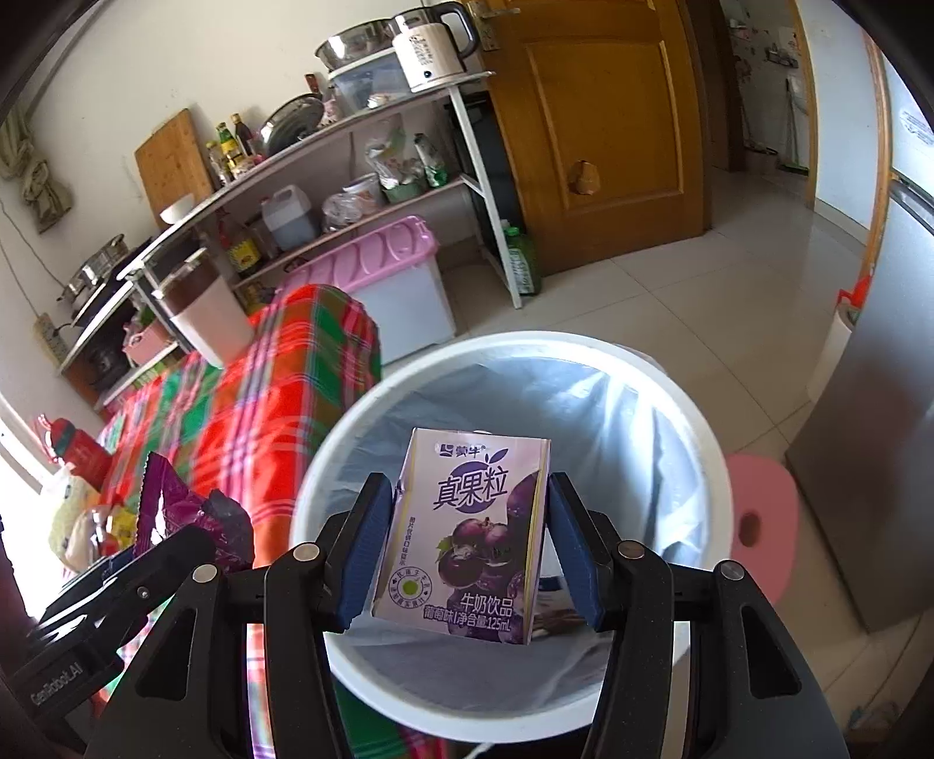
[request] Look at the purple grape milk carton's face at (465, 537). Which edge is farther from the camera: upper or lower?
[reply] The upper edge.
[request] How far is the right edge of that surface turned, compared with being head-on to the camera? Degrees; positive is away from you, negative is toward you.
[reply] -8
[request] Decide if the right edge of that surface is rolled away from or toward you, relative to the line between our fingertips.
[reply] Toward me.
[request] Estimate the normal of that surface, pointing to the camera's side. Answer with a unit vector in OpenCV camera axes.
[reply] (-0.13, -0.56, -0.82)
